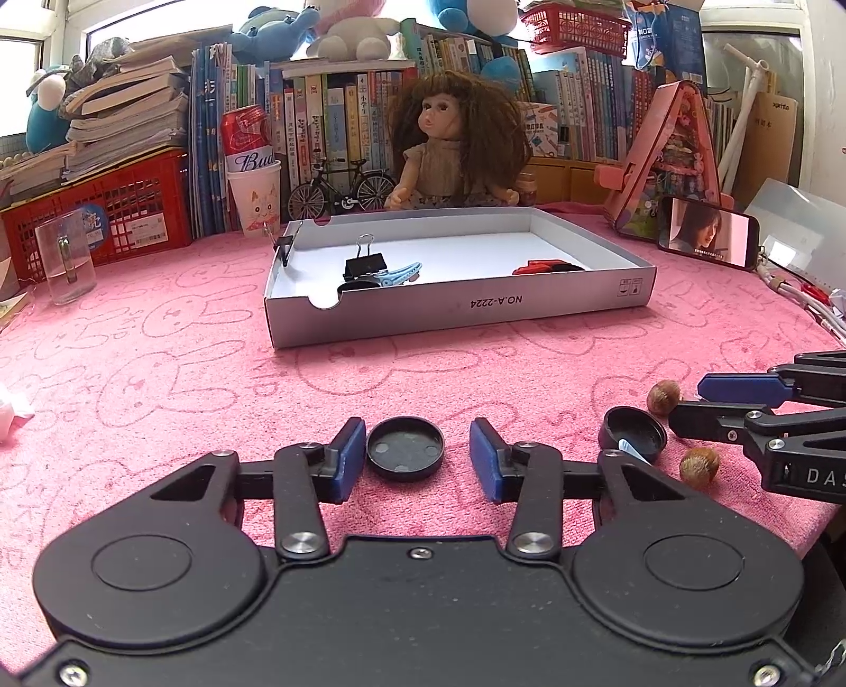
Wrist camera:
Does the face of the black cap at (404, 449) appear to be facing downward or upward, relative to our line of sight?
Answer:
up
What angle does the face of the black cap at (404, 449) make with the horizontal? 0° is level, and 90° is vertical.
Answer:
3 deg
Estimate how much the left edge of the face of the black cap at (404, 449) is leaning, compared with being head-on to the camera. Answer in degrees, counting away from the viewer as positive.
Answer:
6
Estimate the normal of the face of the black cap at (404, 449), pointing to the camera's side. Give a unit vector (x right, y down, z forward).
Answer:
(-0.05, -0.86, -0.52)
